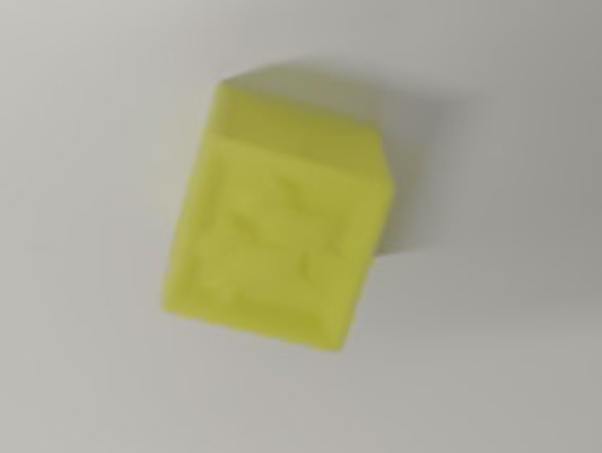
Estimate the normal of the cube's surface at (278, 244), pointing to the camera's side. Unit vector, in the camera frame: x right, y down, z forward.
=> (0.09, 0.45, -0.89)
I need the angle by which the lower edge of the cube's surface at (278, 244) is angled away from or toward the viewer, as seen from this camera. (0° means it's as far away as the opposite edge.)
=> 28 degrees away
